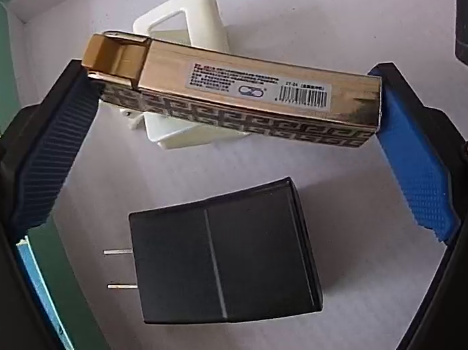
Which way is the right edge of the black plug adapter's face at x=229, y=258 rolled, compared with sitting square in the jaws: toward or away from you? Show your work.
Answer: Normal (right, down, forward): (-0.24, -0.15, -0.96)
Line between the fingertips: (1.00, -0.01, 0.03)
Result: toward me
